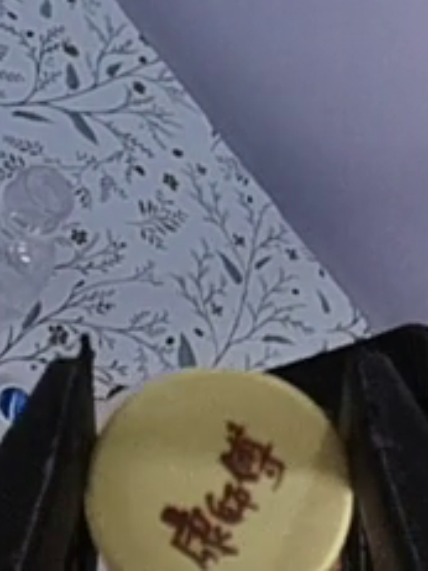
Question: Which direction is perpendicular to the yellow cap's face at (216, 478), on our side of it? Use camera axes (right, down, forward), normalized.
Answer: x=-0.01, y=-0.36, z=-0.93

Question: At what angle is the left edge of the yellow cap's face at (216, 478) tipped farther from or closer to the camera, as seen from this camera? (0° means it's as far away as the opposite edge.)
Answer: farther by 1°

